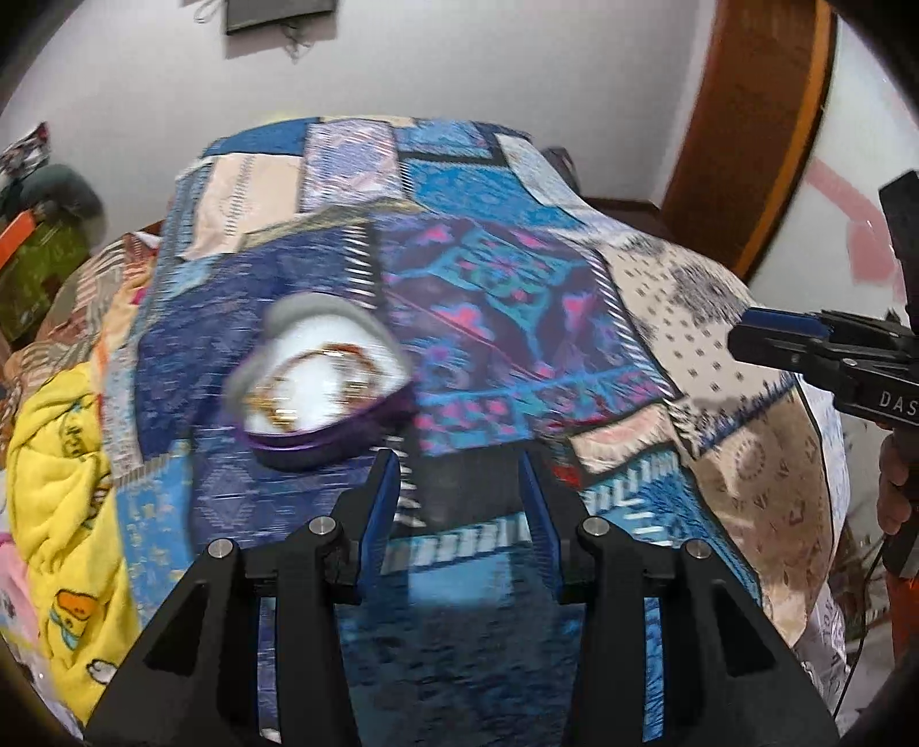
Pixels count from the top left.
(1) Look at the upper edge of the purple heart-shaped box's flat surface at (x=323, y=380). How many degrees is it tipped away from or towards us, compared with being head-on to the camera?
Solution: Away from us by 39 deg.
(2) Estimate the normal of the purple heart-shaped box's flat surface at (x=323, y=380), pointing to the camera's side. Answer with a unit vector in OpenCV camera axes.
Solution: [0.06, -0.62, -0.78]
